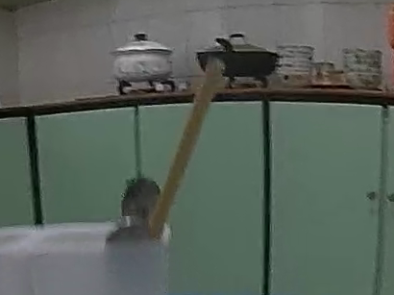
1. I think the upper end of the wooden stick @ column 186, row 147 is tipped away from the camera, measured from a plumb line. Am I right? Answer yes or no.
no
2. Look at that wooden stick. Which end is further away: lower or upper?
lower
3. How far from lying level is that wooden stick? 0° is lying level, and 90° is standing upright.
64 degrees
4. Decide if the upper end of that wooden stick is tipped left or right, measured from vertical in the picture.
right
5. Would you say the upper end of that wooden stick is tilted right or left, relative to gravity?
right
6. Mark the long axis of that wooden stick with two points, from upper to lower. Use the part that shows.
column 220, row 56 and column 152, row 239
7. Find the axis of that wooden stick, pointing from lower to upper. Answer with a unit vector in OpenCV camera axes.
[0.34, -0.89, -0.30]
